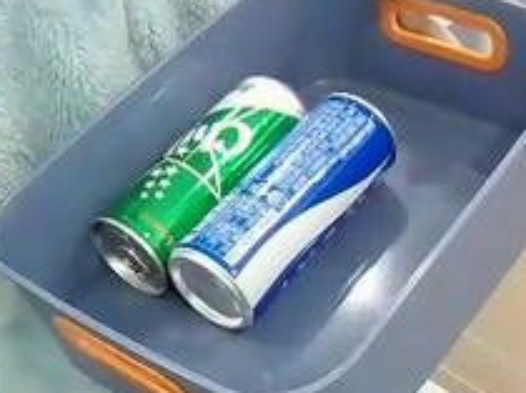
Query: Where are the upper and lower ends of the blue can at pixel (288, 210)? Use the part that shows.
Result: (380, 112) and (196, 309)
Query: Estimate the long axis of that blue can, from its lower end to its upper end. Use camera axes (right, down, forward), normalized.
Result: [0.61, -0.63, 0.48]
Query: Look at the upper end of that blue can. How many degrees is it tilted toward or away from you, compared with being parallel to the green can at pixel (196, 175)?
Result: 0°
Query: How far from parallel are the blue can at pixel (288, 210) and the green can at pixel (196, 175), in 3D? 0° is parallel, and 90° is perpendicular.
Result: 2°
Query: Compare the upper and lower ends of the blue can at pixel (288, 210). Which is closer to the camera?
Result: lower
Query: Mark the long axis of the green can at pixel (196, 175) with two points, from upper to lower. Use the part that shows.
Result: (284, 84) and (109, 267)
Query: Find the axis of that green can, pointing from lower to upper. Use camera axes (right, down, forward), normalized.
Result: [0.59, -0.65, 0.48]
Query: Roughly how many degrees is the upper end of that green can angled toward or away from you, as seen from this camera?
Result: away by 27°
